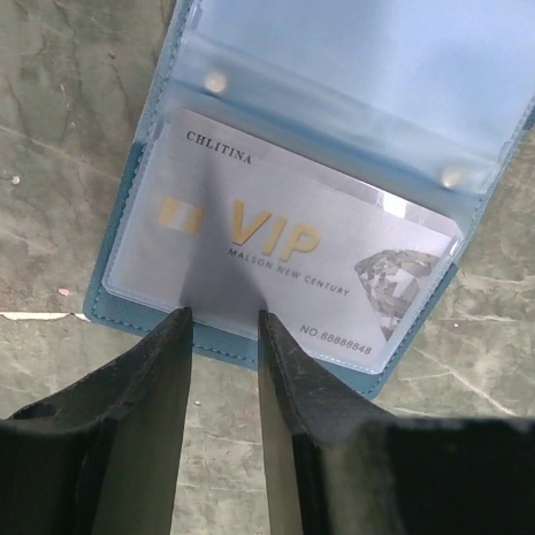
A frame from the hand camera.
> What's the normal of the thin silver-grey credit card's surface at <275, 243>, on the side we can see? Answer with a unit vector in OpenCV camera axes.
(0.04, 0.40, -0.91)
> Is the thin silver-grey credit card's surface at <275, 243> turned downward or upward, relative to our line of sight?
downward
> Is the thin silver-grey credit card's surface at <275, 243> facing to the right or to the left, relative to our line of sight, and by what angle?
3° to the right
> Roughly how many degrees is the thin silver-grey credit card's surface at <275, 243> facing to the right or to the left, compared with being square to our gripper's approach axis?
0°
